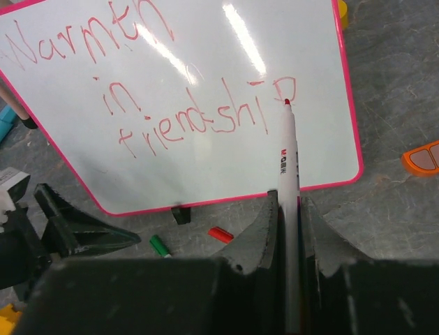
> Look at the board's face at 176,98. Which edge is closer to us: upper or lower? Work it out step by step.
Normal (right, down, forward): (-0.29, 0.53, -0.80)
Result: the upper edge
